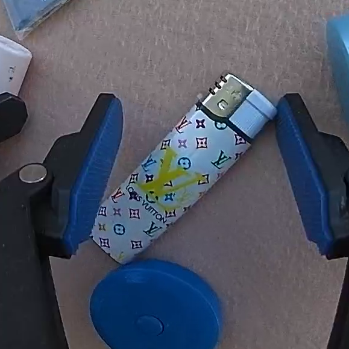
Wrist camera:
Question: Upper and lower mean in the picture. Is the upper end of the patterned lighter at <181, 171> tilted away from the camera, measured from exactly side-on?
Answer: No.

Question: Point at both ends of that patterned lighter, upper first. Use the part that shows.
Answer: <256, 89> and <101, 249>

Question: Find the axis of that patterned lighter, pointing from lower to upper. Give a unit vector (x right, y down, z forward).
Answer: [0.65, -0.70, -0.29]

